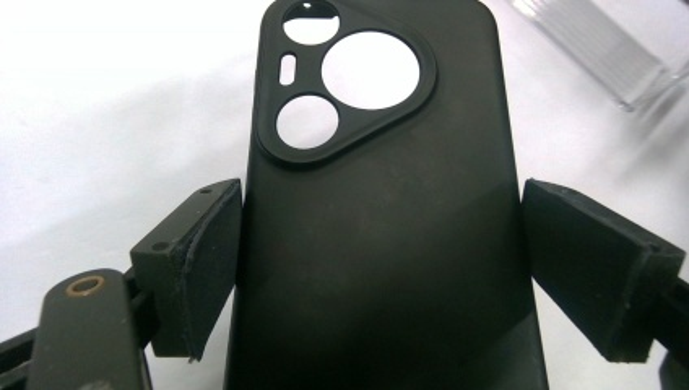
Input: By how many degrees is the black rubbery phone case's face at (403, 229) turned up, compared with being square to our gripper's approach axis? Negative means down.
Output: 36
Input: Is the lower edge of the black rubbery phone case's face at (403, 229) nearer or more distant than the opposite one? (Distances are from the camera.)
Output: Nearer.
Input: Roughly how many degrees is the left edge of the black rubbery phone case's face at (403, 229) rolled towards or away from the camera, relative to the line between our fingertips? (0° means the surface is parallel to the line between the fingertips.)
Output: 0 degrees.
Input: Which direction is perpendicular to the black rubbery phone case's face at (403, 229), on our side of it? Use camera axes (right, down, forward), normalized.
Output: (0.01, -0.32, -0.95)
